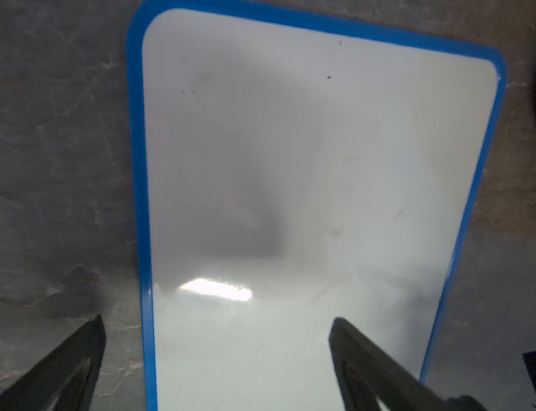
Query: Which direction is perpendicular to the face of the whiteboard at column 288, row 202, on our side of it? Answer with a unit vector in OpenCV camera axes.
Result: x=0.48, y=0.24, z=-0.85
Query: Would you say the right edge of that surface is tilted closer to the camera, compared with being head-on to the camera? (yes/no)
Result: no
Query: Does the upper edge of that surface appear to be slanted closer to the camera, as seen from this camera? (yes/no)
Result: yes
